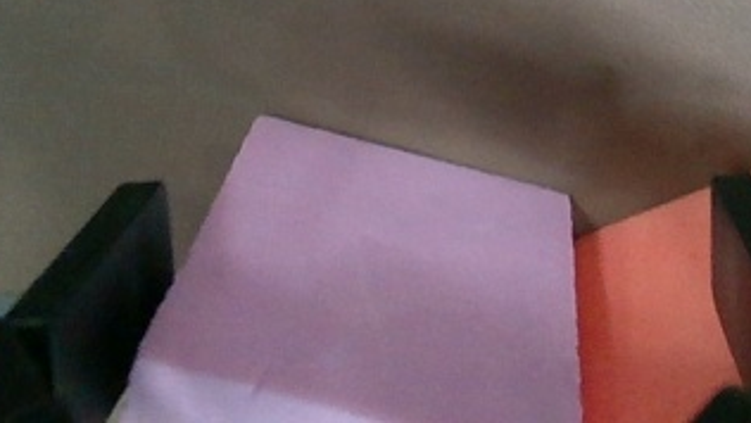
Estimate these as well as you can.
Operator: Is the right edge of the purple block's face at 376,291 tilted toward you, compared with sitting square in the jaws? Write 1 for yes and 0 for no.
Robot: 0
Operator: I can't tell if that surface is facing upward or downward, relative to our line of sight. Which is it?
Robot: up
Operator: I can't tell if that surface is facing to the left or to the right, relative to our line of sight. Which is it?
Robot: right
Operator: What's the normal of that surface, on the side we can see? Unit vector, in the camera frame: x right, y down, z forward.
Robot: (0.19, -0.77, -0.61)
